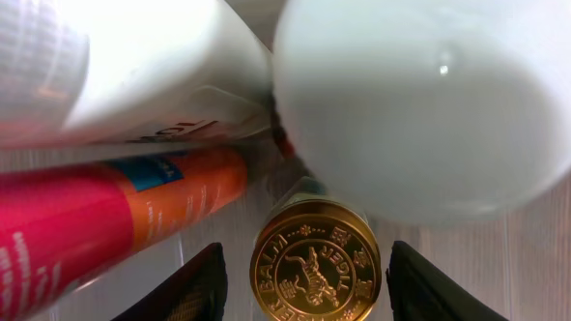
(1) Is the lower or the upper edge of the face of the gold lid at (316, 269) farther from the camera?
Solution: lower
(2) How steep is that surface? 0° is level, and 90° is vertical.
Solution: 2 degrees
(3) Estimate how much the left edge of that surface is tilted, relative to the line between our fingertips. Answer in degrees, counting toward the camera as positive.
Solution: -4
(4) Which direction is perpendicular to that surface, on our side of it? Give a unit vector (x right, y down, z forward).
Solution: x=-0.15, y=0.11, z=-0.98
